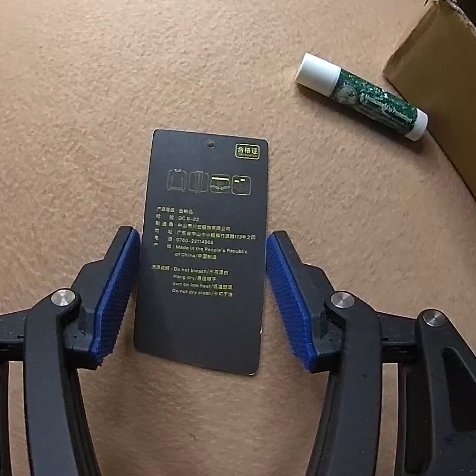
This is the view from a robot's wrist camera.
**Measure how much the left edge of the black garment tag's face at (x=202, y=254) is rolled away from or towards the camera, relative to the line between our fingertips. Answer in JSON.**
{"direction": "towards", "degrees": 1}

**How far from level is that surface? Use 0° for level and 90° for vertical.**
1°

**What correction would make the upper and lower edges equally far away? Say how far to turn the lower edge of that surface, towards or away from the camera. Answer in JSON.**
{"turn": "away", "degrees": 2}

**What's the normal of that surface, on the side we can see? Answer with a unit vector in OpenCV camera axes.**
(0.13, -0.08, -0.99)

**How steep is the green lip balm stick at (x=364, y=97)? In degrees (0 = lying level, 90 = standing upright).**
0°

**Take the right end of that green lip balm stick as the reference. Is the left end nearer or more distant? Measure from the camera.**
Nearer

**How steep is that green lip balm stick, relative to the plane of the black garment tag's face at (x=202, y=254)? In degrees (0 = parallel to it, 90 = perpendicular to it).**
1°

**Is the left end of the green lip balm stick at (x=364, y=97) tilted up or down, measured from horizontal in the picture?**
Up

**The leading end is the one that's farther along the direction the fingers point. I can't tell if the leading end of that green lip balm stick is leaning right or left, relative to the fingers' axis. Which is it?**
Left

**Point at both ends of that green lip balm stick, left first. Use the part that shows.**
(x=299, y=66) and (x=426, y=131)

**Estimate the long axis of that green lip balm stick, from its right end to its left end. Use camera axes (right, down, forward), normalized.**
(-0.91, -0.41, -0.07)

